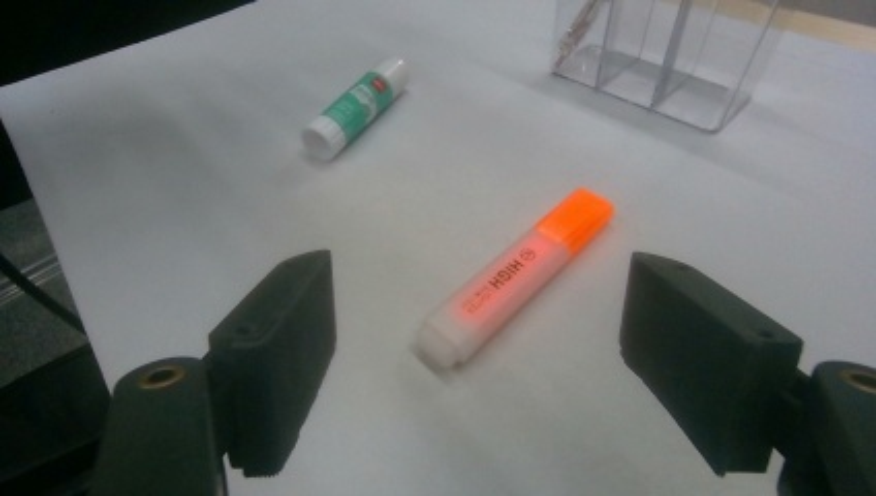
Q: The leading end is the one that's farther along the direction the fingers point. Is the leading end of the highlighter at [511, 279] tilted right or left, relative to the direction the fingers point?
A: Right
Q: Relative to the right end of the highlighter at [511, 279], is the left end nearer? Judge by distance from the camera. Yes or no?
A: Yes
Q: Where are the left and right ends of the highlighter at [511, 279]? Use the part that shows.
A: [422, 359] and [603, 196]
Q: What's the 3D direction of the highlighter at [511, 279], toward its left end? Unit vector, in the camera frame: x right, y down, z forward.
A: [-0.72, 0.56, -0.42]
